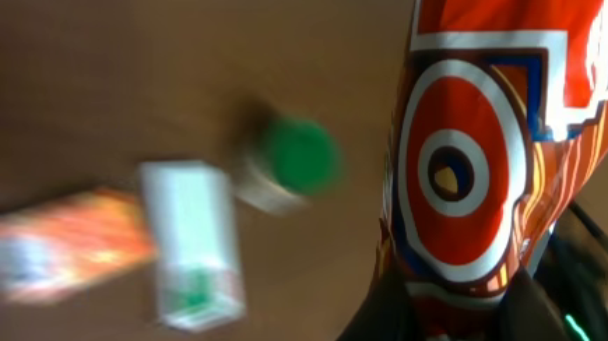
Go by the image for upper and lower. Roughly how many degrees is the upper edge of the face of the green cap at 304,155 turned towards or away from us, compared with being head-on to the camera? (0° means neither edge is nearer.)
away by 16 deg
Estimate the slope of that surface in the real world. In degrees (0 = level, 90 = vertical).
4 deg
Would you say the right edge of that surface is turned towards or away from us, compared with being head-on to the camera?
away
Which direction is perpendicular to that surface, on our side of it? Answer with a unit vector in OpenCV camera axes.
(0.51, -0.22, -0.83)
